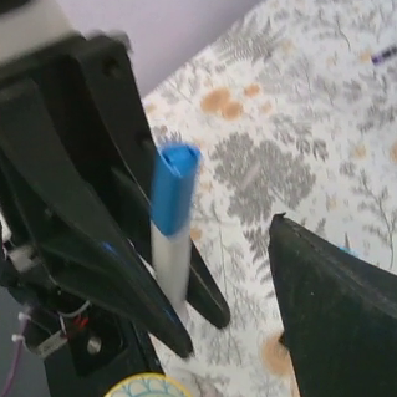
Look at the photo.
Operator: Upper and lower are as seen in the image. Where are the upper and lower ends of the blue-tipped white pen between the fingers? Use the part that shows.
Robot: [174, 143] and [170, 313]
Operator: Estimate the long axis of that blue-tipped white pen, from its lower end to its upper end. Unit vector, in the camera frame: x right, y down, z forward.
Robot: (0.06, -0.61, -0.79)
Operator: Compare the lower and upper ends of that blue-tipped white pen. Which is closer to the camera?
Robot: Upper
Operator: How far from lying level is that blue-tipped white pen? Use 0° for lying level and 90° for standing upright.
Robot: 59 degrees
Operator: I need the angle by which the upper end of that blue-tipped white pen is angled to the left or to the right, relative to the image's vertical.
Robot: Right by 2 degrees
